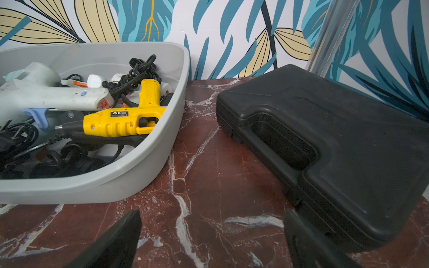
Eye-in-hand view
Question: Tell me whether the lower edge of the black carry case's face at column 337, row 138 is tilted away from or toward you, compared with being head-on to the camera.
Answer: Toward me

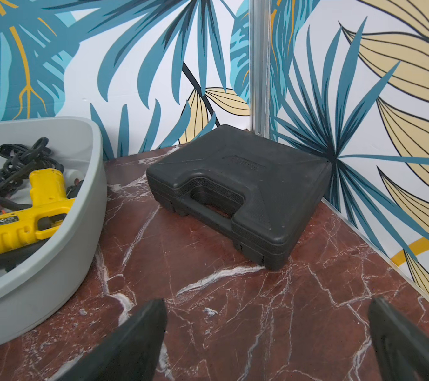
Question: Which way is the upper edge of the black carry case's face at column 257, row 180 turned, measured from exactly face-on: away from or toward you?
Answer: Away from me

